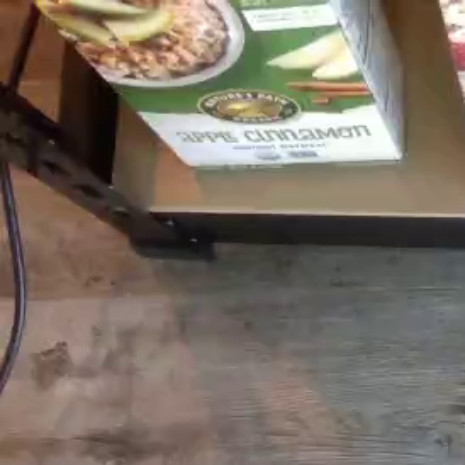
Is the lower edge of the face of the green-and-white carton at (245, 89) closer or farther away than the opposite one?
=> farther away
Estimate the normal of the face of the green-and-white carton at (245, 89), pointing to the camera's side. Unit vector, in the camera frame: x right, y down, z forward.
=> (-0.04, 0.95, -0.32)
